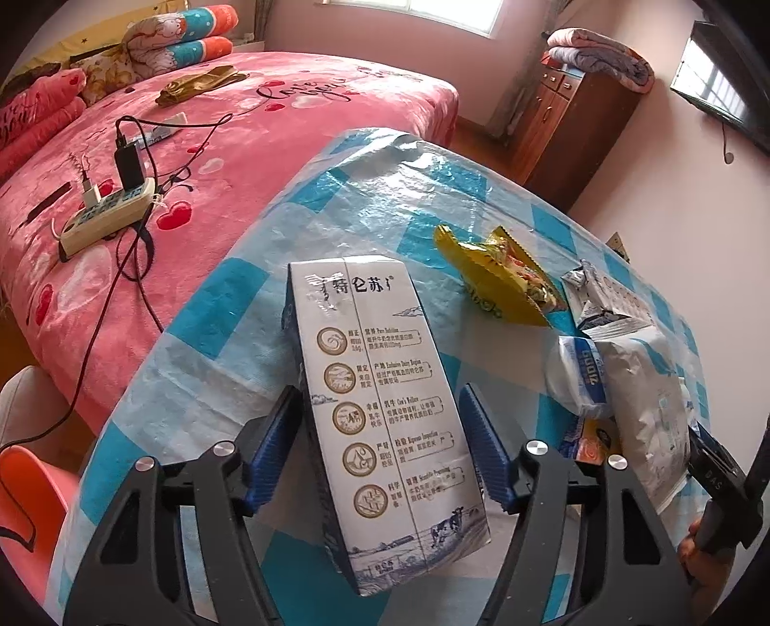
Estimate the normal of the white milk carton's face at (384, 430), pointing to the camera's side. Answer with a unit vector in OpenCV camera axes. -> x=0.32, y=-0.51, z=-0.80
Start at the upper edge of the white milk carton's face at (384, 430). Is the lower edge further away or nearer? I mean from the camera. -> Nearer
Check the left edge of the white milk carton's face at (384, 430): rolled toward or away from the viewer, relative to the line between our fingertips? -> Toward
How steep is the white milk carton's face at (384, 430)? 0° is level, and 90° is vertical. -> 4 degrees
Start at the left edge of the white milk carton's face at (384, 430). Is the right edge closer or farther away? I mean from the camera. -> Farther away
